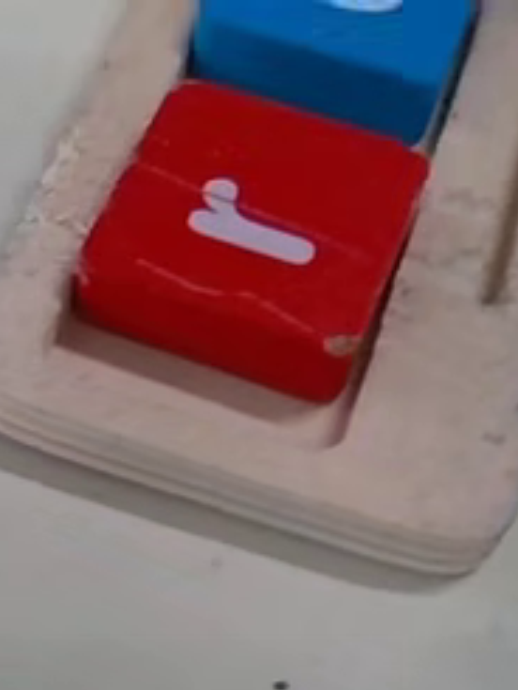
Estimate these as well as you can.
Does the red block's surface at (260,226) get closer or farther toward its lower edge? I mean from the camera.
closer
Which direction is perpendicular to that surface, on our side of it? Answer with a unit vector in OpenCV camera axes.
[0.18, -0.62, -0.76]
